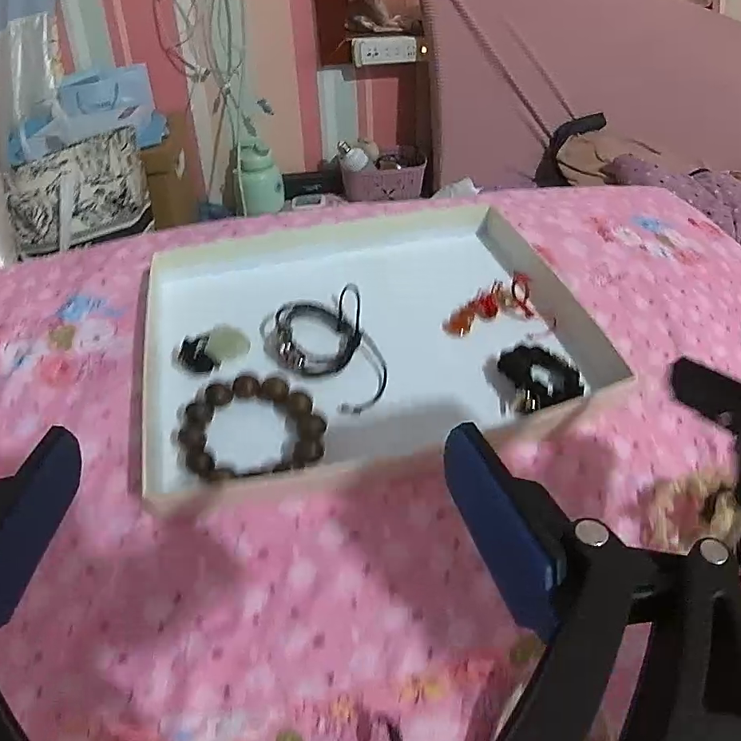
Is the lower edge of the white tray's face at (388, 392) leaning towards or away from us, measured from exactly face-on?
Towards
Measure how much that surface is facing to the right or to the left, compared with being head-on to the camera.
7° right
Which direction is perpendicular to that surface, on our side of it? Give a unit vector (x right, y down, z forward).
[0.06, -0.66, -0.75]
